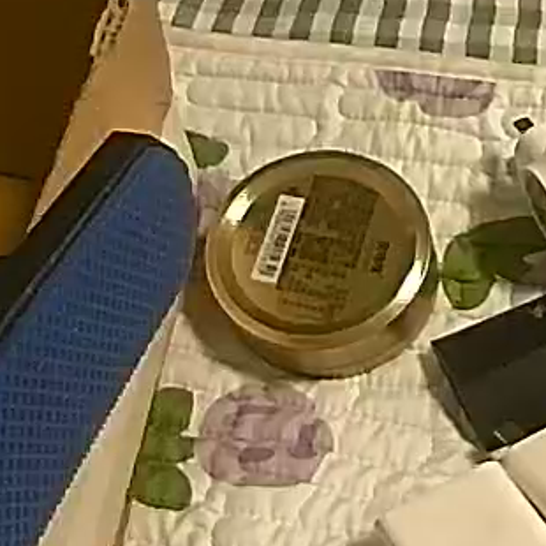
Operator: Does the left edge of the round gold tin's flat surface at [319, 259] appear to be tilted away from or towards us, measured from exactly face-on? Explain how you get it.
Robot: Normal (right, down, forward): x=-0.24, y=-0.47, z=-0.85
Result: away
